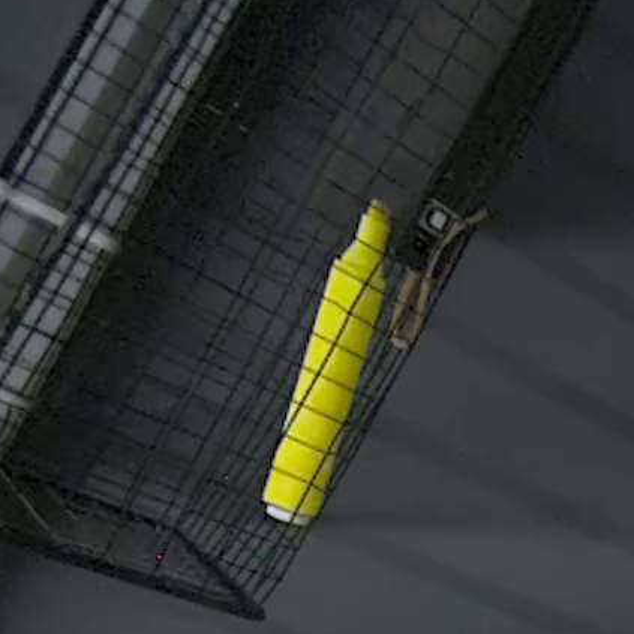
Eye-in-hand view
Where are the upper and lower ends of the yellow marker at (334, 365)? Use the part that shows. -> (383, 204) and (286, 525)
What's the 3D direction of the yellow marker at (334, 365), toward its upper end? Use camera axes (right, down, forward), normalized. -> [0.33, -0.94, -0.01]
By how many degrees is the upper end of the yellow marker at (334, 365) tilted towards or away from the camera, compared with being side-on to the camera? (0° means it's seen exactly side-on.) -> Towards the camera by 2 degrees
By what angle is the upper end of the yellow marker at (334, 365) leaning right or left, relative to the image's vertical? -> Right by 17 degrees
